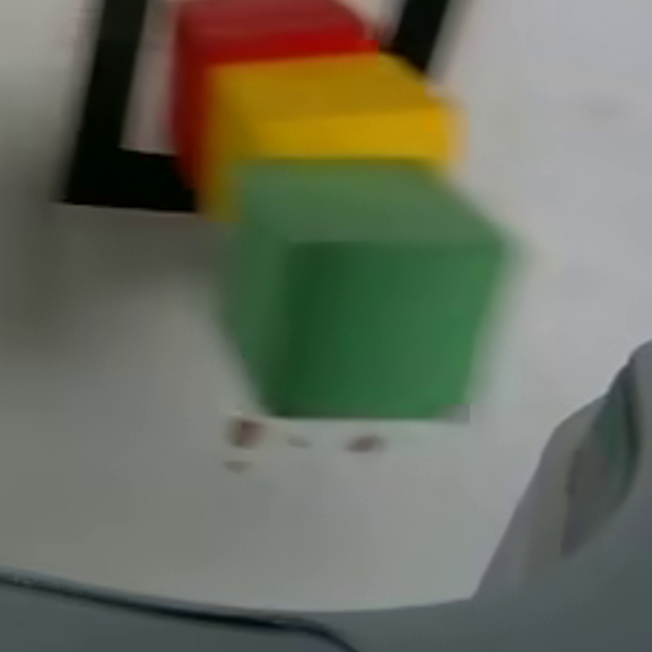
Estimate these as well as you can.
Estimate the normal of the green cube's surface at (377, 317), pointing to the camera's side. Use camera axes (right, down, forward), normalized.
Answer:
(0.32, 0.46, -0.83)
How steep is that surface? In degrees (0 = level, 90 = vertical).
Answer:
3°
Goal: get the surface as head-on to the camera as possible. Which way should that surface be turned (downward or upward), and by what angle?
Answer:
turn it 29° upward
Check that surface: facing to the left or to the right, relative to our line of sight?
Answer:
to the right
